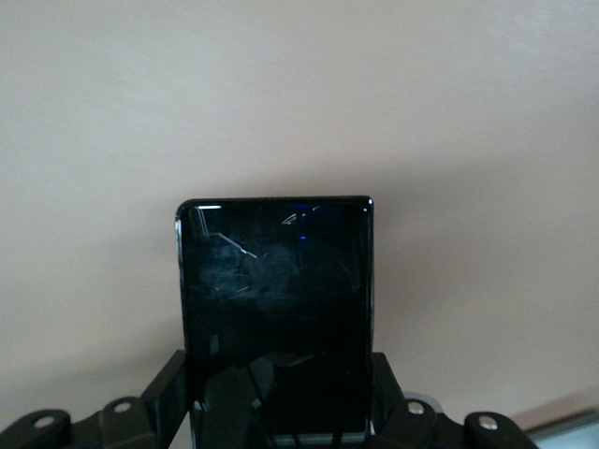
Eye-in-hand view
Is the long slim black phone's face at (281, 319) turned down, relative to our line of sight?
Yes.
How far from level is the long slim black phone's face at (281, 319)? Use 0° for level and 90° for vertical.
10°.
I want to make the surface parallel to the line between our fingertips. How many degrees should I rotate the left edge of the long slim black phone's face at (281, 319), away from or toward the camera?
0°.
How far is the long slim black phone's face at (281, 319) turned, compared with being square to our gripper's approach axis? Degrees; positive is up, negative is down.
-2
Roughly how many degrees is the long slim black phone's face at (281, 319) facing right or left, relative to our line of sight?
Left by 4°.
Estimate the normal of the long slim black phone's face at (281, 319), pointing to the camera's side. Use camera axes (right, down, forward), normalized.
(-0.01, 0.10, -0.99)
